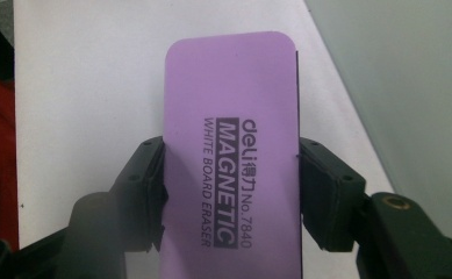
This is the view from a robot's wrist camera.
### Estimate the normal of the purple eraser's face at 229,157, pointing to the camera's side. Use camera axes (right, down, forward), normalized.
x=-0.09, y=-0.16, z=-0.98

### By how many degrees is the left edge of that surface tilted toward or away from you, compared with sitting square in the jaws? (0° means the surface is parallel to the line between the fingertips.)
away by 10°

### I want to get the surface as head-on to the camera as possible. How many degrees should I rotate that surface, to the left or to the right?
turn it right by 5°

